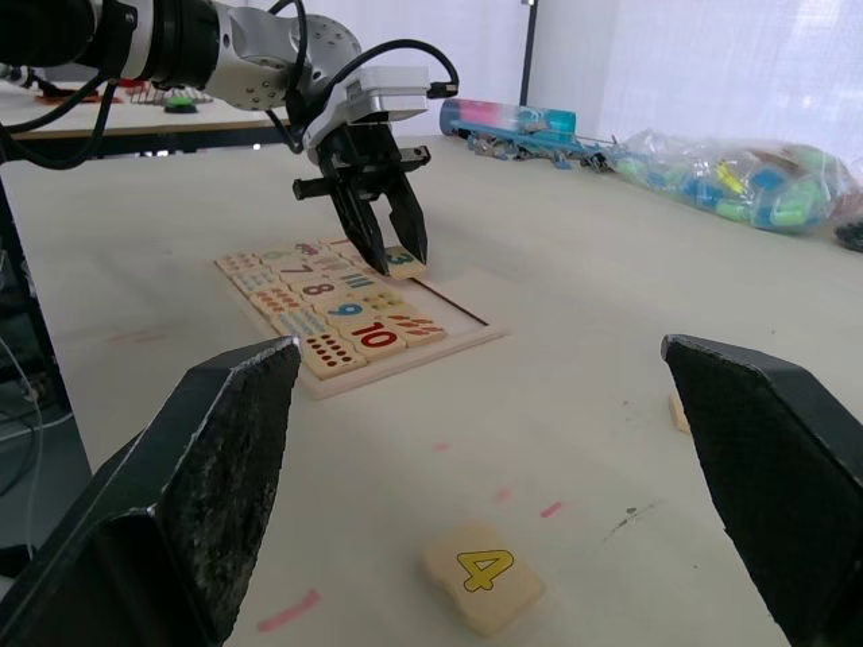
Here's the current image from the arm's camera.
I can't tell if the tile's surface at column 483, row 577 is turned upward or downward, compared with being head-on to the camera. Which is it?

Upward.

